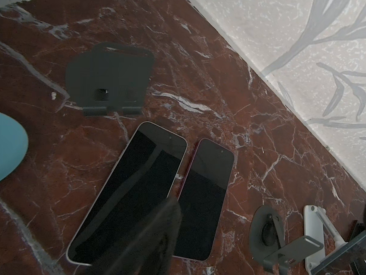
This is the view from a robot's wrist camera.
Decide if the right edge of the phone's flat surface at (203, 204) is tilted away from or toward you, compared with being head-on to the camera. away
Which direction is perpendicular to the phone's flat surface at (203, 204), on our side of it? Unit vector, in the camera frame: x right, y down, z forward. [0.38, -0.24, -0.89]
